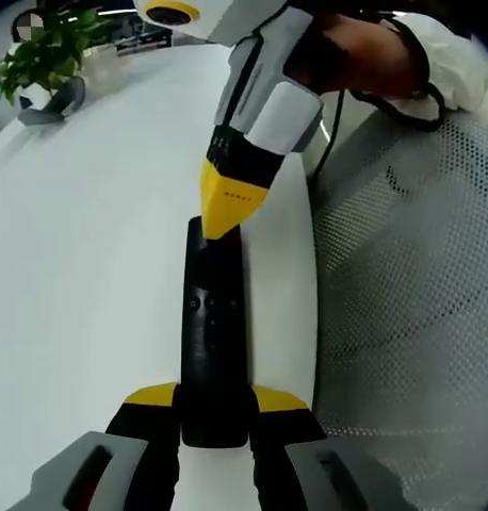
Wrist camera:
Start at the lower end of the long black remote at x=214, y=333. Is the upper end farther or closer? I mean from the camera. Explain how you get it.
Ends: upper x=216, y=217; lower x=212, y=447
Axis, lower to upper (right, down, forward): [-0.04, -0.89, 0.46]
Result: farther
